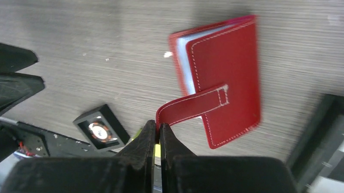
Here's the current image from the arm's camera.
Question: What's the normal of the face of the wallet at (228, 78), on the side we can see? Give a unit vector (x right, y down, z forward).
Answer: (0.42, 0.23, -0.88)

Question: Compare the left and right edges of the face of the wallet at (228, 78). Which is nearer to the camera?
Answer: The left edge.

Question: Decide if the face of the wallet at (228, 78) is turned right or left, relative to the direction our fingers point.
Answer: Right.

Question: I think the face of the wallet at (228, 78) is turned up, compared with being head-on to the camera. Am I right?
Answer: No.

